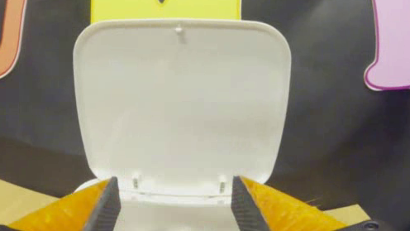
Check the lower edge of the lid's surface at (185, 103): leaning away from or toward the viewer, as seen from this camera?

Away

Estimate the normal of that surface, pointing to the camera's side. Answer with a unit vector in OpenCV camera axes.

[-0.01, 0.42, -0.91]

